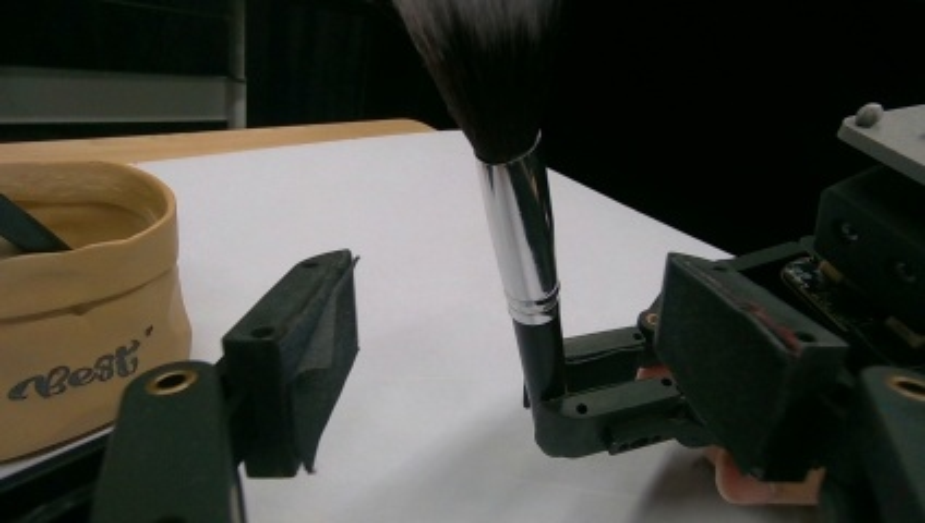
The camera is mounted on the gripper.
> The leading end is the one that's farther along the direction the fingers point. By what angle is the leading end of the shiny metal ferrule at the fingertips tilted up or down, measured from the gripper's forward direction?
down by 66 degrees
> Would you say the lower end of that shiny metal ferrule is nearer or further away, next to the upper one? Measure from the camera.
further away
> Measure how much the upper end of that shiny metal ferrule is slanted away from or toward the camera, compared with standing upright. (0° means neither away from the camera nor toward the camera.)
toward by 18 degrees
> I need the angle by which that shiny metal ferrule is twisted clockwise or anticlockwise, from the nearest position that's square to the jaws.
anticlockwise by 12 degrees
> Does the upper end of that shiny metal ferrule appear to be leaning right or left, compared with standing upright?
left
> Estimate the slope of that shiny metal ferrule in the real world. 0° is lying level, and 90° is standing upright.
62 degrees
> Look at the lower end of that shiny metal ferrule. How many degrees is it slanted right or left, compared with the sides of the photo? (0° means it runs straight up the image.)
right by 8 degrees
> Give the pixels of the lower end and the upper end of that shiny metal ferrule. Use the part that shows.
(535, 324) and (510, 145)
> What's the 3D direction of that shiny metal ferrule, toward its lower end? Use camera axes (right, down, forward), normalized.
x=0.19, y=0.73, z=0.66
